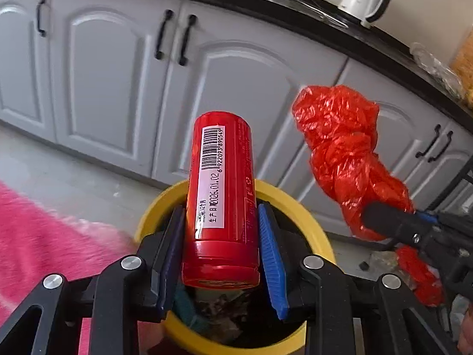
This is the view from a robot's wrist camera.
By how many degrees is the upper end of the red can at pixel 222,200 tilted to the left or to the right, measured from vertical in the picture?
1° left.
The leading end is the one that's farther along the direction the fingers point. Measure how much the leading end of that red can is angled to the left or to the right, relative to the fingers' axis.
1° left.
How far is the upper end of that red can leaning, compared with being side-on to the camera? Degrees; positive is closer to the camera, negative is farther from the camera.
-31
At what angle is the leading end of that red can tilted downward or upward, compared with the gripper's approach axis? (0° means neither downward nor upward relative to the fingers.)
37° up.
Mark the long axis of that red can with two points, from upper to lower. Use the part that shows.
220,111 and 223,289
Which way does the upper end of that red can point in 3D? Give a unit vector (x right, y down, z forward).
[-0.05, -0.85, 0.53]
